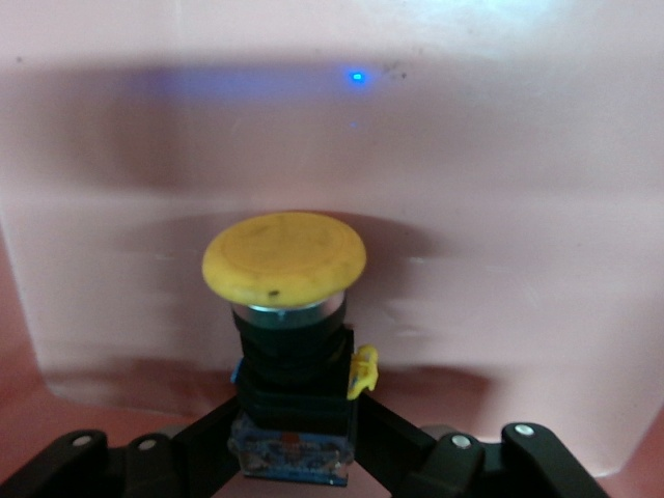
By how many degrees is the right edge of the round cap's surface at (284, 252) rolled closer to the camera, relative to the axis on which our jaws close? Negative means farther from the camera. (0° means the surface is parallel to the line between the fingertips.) 1
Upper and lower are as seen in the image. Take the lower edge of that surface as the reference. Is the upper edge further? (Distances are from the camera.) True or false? True
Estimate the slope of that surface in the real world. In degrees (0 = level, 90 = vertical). 79°
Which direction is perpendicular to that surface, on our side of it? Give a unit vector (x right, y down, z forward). (-0.02, -0.81, -0.58)
